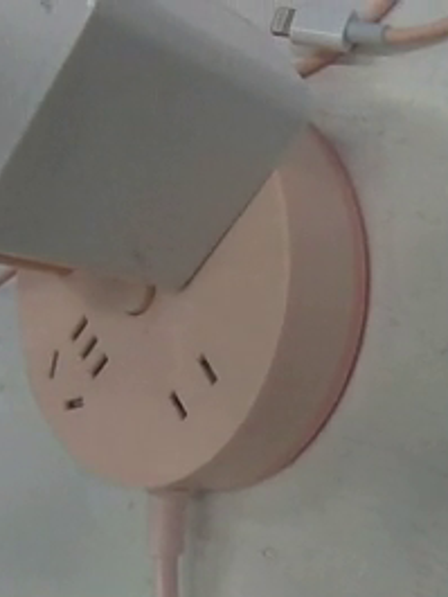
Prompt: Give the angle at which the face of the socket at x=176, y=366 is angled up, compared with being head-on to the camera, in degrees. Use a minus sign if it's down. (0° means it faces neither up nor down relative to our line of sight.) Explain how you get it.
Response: Normal (right, down, forward): (-0.70, -0.12, -0.70)
Result: 5

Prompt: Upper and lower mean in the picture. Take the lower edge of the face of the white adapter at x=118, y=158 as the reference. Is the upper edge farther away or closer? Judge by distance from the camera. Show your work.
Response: Normal (right, down, forward): (0.41, 0.74, -0.54)
Result: Closer.

